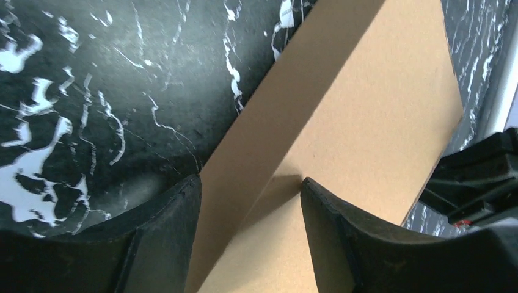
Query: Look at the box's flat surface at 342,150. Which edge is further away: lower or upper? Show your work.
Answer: Normal (right, down, forward): (0.58, 0.27, -0.77)
Result: Lower
